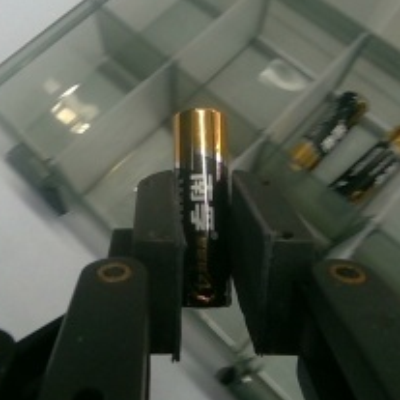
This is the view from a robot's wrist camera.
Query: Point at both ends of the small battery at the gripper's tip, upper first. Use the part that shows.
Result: (197, 108) and (209, 306)
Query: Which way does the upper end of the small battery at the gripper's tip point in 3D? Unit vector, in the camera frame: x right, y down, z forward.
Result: [-0.06, -0.99, 0.10]
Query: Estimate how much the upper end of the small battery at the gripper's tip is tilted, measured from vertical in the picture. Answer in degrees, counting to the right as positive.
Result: -4
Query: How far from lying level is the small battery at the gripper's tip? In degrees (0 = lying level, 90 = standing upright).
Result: 12°.
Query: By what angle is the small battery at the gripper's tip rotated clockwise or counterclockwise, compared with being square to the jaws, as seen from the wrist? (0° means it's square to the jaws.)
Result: 4° counterclockwise.
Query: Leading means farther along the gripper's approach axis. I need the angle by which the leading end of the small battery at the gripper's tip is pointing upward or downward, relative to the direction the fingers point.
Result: 64° upward.
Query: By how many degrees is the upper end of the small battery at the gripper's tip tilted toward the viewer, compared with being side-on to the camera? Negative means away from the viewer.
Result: -5
